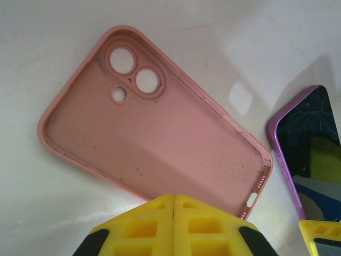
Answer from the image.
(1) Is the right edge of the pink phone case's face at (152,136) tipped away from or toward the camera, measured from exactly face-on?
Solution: away
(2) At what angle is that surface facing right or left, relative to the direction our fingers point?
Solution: 27 deg right
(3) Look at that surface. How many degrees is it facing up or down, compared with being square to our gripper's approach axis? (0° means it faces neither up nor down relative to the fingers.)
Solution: 20 deg up
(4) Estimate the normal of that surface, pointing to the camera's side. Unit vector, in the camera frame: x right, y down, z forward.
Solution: [0.42, 0.09, -0.90]
